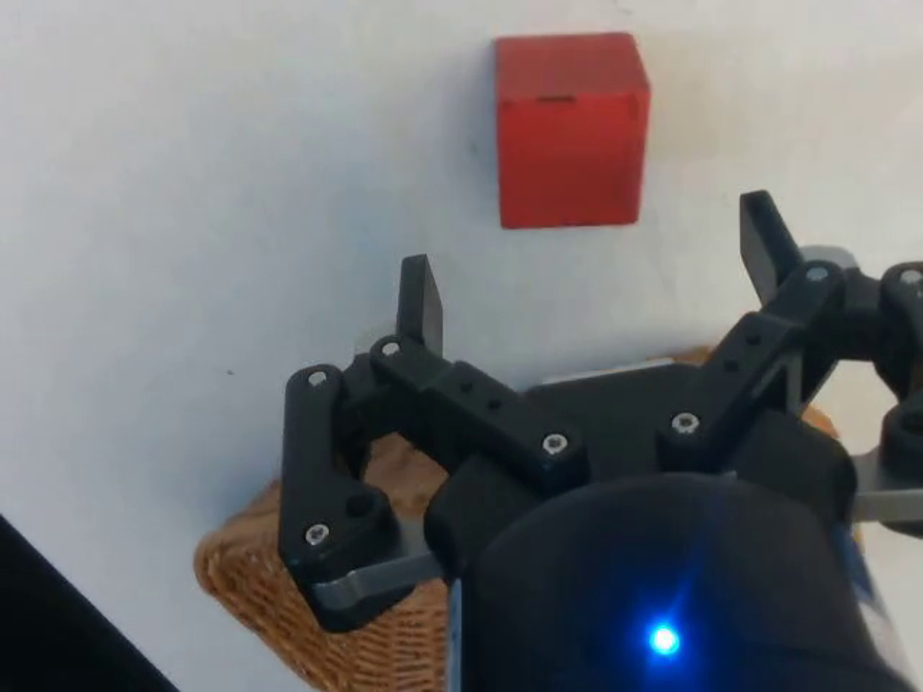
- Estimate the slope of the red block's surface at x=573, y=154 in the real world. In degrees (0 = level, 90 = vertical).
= 2 degrees
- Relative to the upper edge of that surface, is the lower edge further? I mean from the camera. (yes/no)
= Yes
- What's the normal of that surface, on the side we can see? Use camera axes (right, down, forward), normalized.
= [-0.05, 0.67, -0.74]
